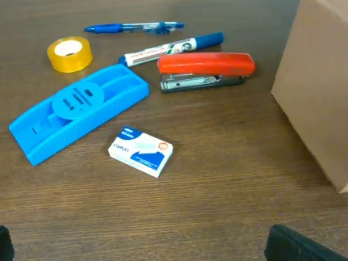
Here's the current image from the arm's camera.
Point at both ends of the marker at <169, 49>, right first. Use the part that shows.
<223, 36> and <119, 62>
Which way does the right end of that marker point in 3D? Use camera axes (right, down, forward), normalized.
(0.93, -0.27, 0.26)
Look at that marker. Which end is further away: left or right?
Right
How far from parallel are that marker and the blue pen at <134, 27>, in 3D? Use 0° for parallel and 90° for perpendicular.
22 degrees
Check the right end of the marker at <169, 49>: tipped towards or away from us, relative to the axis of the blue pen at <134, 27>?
Away
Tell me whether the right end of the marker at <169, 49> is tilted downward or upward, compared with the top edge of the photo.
Up
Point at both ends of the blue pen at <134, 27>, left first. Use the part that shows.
<84, 29> and <184, 26>
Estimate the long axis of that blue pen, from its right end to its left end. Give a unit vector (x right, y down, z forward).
(-1.00, -0.02, -0.02)
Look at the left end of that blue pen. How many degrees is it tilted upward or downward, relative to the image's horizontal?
Down by 1 degree
